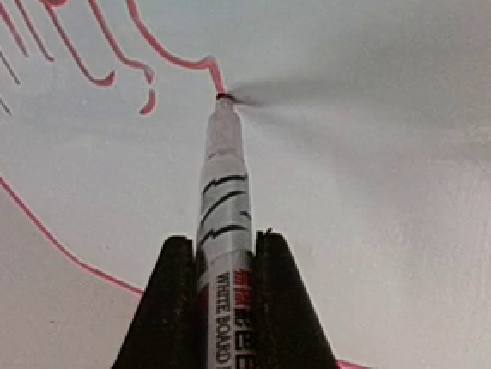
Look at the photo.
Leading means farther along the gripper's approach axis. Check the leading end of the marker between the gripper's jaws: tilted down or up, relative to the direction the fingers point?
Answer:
Down.
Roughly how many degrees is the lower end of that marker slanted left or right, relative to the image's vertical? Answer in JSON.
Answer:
{"direction": "none", "degrees": 0}
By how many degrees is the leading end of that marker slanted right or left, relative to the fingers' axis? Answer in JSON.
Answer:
{"direction": "none", "degrees": 0}
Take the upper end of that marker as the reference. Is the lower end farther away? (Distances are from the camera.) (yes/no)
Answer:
No.
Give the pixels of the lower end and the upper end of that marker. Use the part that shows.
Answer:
x=225, y=368 and x=225, y=95
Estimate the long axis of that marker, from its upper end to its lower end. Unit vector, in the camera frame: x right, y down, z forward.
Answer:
[0.03, 0.54, -0.84]
